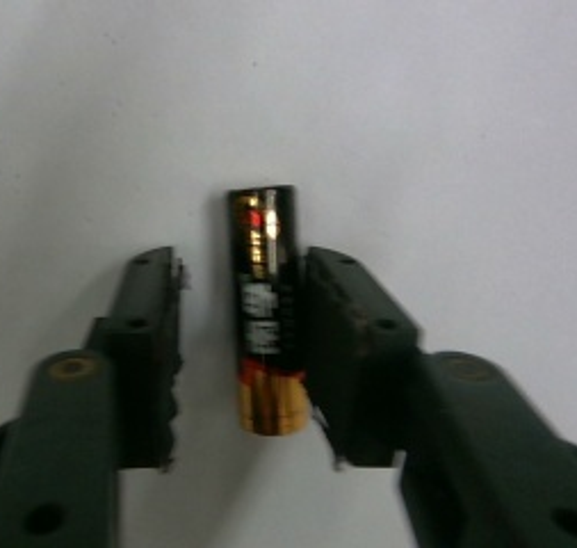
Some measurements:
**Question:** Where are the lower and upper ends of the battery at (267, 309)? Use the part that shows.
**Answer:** (269, 434) and (264, 187)

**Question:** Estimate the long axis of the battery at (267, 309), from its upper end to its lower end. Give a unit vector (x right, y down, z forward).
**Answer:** [0.02, 1.00, 0.08]

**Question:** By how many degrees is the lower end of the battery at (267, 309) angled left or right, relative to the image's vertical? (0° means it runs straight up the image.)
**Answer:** 1° right.

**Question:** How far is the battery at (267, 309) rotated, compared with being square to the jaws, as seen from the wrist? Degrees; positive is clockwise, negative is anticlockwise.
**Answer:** -2

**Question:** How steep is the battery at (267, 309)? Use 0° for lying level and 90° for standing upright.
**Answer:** 4°.

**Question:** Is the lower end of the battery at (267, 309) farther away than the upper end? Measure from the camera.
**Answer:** Yes.

